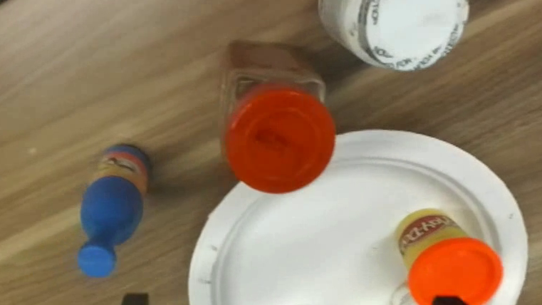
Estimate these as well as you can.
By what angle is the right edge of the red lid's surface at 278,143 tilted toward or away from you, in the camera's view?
8° away.
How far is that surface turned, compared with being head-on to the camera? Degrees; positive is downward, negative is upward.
19
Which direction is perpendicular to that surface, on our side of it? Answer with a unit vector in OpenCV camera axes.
(0.11, 0.33, -0.94)
